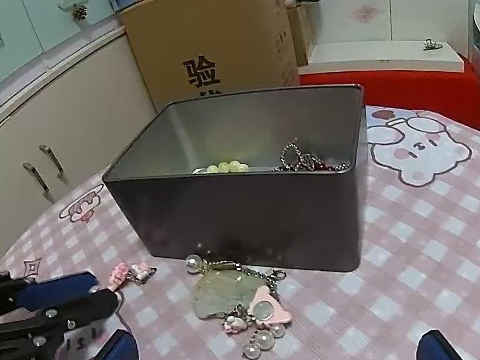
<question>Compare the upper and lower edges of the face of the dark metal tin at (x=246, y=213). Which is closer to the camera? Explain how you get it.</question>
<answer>Normal (right, down, forward): x=-0.31, y=0.63, z=-0.71
Result: The upper edge.</answer>
